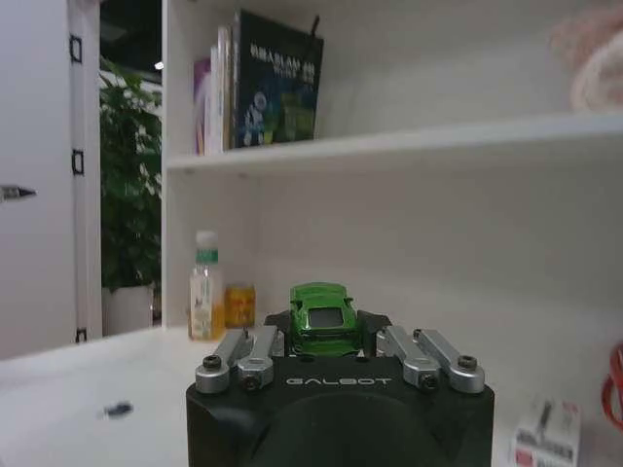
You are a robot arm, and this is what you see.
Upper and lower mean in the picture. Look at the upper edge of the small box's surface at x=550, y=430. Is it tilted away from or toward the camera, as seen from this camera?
Away from the camera.
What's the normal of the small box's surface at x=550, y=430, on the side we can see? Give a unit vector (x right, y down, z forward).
(0.04, -0.99, -0.11)
